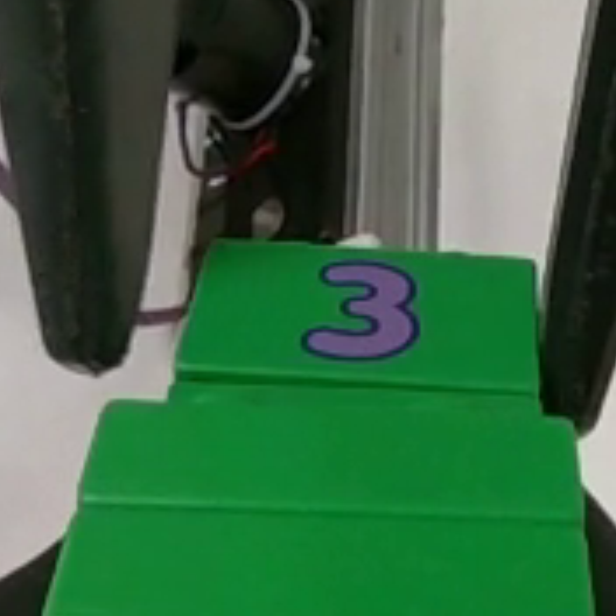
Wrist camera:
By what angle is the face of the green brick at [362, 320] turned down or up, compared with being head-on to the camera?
up by 54 degrees
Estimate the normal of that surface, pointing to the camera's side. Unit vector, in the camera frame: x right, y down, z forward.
[-0.02, -0.81, -0.58]
